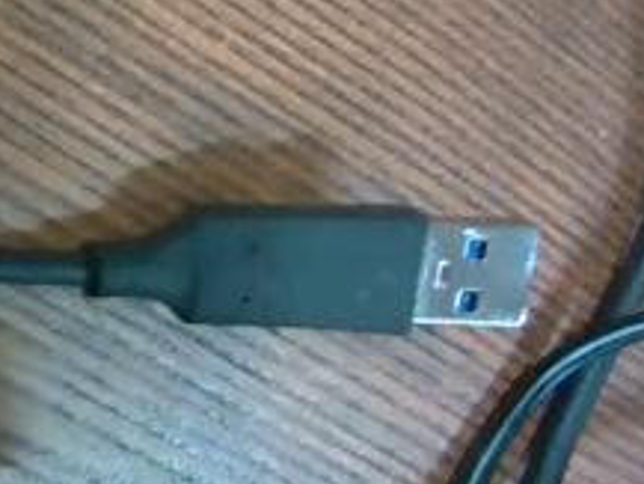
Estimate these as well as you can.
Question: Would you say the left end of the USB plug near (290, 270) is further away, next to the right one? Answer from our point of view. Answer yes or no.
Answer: No

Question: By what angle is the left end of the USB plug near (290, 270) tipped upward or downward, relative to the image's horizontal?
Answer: Up by 2°

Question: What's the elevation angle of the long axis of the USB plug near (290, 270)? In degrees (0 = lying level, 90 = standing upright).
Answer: 20°

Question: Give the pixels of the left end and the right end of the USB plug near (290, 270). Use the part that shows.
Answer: (87, 265) and (535, 277)

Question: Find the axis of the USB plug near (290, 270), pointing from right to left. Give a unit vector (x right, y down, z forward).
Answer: (-0.92, -0.02, -0.39)

